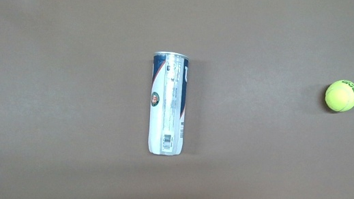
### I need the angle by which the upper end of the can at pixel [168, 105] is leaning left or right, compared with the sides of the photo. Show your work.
Ends: upper [173, 52]; lower [164, 154]
Result: 5 degrees right

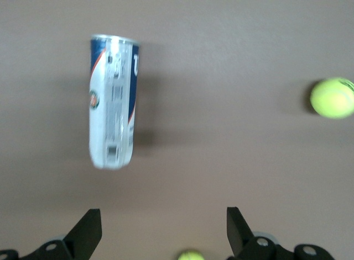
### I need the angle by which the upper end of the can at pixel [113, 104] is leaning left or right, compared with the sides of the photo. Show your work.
Ends: upper [117, 36]; lower [109, 169]
Result: 3 degrees right

